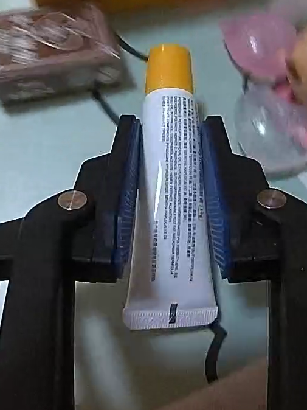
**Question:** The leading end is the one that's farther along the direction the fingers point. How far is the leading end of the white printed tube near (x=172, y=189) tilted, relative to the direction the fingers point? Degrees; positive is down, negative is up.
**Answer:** -30

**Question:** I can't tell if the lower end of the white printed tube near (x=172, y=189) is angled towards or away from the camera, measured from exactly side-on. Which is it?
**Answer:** Towards the camera.

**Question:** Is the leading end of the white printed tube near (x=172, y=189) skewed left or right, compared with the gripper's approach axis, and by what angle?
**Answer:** 0 deg.

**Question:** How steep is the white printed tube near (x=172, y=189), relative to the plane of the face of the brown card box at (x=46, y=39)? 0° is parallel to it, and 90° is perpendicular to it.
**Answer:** 1 deg.

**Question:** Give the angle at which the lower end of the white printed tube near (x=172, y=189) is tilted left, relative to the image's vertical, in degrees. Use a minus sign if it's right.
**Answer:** -1

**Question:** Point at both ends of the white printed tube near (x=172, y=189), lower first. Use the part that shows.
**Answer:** (x=175, y=331) and (x=169, y=44)

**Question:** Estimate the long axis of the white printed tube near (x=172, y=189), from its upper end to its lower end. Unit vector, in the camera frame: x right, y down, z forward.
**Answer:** (-0.01, 0.95, -0.32)

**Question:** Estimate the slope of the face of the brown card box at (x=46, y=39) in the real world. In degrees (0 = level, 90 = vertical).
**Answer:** 2 deg.

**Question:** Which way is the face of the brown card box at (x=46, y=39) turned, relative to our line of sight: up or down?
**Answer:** Up.

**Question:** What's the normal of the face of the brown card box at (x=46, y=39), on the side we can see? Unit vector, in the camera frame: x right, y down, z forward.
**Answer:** (0.08, -0.31, -0.95)

